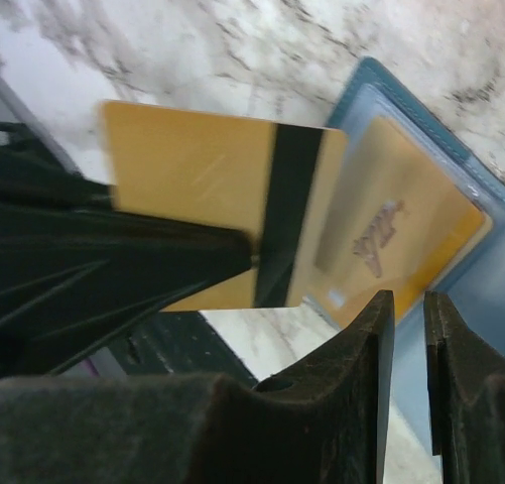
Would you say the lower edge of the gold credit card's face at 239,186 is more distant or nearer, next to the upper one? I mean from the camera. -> more distant
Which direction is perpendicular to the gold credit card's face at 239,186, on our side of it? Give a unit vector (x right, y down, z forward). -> x=0.02, y=0.75, z=-0.66
